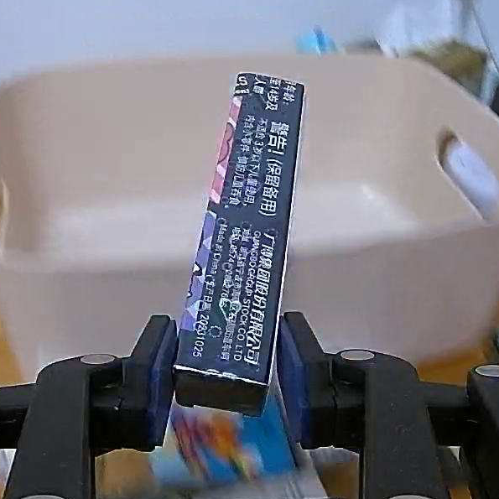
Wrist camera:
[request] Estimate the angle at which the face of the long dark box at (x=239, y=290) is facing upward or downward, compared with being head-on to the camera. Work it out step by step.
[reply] Normal (right, down, forward): (0.18, -0.60, -0.78)
Result: up by 34 degrees
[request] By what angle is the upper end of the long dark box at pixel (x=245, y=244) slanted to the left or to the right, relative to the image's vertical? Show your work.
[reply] Ends: upper (x=273, y=76); lower (x=216, y=410)
Result: right by 10 degrees
